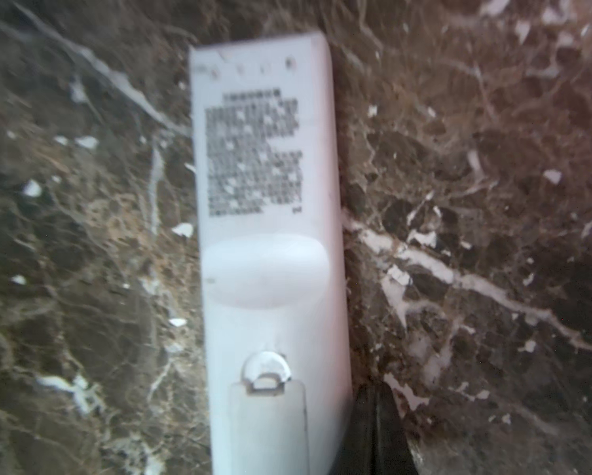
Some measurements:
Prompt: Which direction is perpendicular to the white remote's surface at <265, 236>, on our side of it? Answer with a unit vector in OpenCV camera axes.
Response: x=-0.34, y=-0.04, z=-0.94

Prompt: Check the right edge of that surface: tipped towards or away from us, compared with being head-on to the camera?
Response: Towards us

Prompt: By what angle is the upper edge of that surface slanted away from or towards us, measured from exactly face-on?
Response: Away from us by 3 degrees

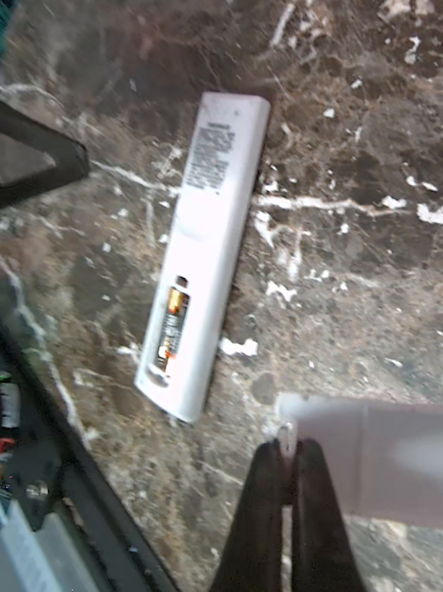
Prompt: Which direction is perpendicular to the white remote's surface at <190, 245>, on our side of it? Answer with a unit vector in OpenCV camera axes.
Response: x=-0.71, y=-0.01, z=-0.71

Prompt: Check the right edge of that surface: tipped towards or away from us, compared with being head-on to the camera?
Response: Towards us

